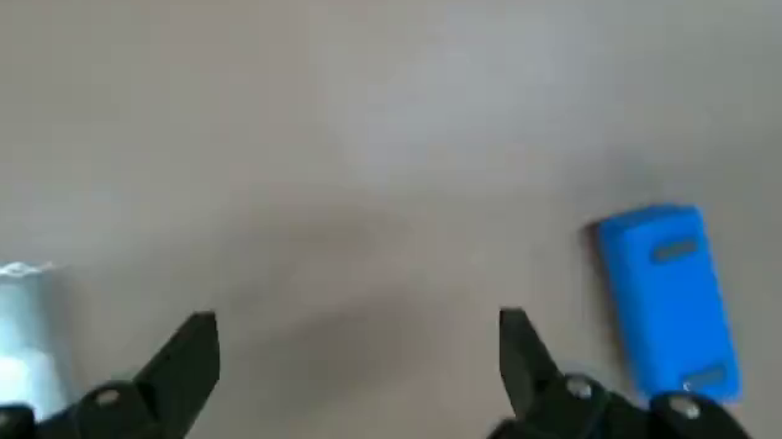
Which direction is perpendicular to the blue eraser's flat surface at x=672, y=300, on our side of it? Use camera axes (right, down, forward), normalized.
[0.00, 0.15, -0.99]
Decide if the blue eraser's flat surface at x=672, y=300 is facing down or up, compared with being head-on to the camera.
Down
